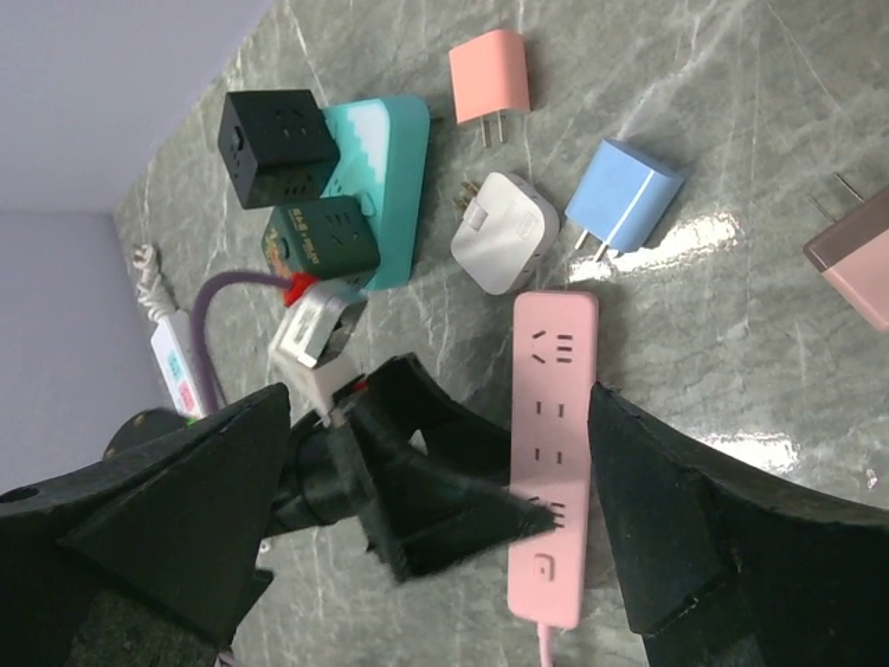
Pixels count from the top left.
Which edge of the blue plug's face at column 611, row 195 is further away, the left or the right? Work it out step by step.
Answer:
Normal (right, down, forward): x=-0.68, y=0.18, z=-0.71
Result: Left
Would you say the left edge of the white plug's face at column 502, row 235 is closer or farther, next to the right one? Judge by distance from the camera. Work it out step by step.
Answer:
Normal (right, down, forward): x=-0.69, y=0.17, z=-0.71
Result: Farther
